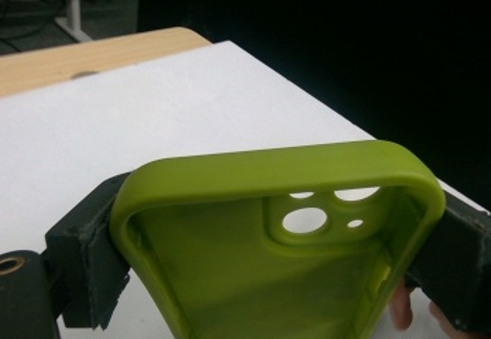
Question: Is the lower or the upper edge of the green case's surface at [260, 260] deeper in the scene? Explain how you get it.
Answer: Normal (right, down, forward): x=0.09, y=0.60, z=-0.79
Result: The lower edge

